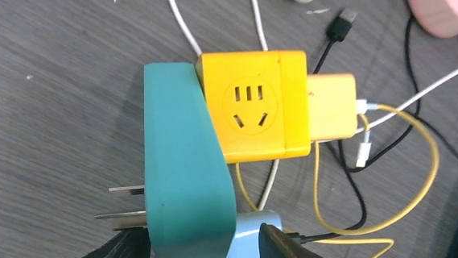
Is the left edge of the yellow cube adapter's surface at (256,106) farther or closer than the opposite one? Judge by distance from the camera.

Closer

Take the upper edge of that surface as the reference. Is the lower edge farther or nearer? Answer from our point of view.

Nearer

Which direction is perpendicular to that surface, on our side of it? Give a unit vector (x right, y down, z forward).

(0.22, -0.08, -0.97)

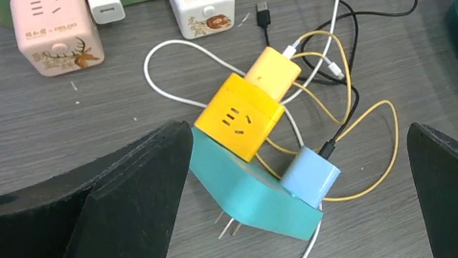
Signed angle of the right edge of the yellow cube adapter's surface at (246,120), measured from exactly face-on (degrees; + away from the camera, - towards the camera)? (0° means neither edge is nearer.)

-1

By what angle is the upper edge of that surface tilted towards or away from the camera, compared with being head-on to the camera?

4 degrees away

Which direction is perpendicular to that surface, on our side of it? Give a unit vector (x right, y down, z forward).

(-0.07, -0.05, -1.00)

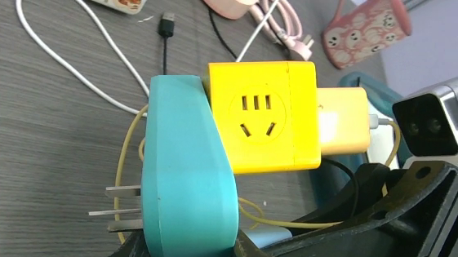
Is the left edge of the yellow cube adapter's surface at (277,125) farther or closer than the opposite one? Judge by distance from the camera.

Closer

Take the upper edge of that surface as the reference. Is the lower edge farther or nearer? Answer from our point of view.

Nearer

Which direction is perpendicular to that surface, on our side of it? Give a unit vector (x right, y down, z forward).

(0.22, -0.20, -0.96)

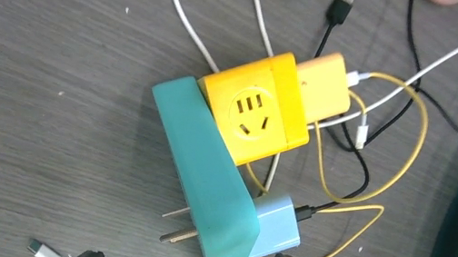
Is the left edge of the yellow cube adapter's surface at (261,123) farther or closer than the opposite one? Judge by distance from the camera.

Closer

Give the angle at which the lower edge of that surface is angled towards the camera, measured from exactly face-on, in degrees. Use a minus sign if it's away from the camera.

-2

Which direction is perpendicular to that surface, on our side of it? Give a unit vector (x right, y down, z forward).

(0.23, 0.04, -0.97)

